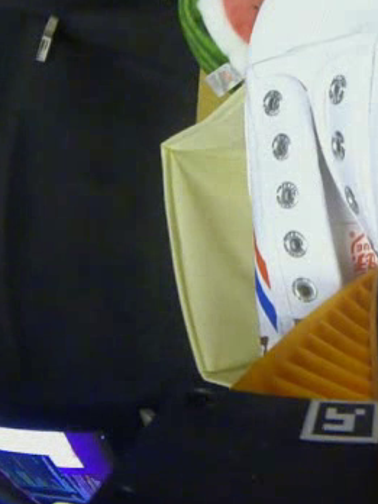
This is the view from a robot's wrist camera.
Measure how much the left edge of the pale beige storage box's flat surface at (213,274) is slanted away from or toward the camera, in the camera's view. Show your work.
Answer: Normal (right, down, forward): x=0.38, y=-0.12, z=-0.92
Result: Toward by 25°.
